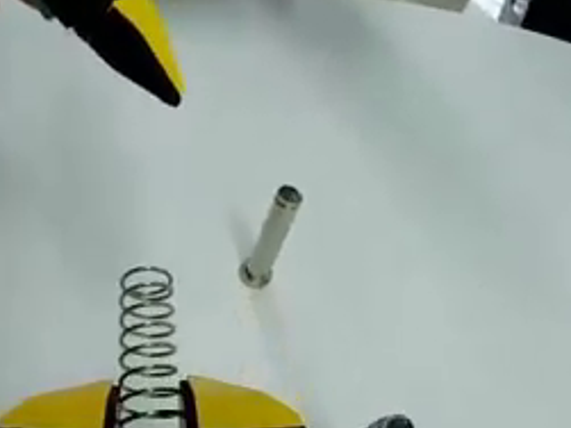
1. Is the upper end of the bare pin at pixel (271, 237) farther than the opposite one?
no
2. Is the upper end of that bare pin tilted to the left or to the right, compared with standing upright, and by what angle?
0°
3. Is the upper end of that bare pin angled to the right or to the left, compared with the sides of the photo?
right
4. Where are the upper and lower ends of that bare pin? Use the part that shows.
(292, 186) and (249, 287)
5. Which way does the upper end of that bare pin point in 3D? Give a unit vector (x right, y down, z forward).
[0.28, -0.66, -0.69]
